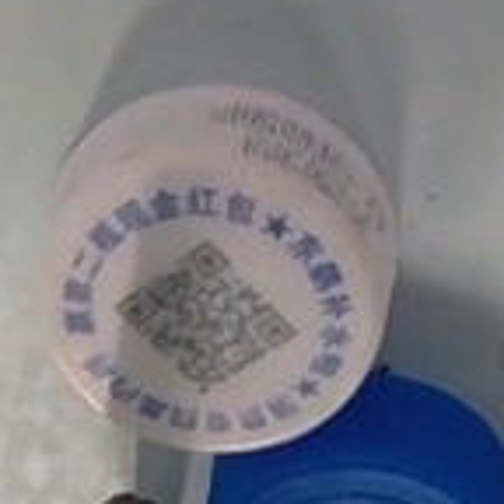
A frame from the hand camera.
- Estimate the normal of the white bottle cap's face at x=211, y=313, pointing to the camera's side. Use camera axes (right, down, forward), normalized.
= x=-0.12, y=0.50, z=-0.86
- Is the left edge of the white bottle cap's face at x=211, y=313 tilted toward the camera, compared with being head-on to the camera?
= nope
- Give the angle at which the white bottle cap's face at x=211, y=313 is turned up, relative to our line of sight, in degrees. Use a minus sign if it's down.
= -33
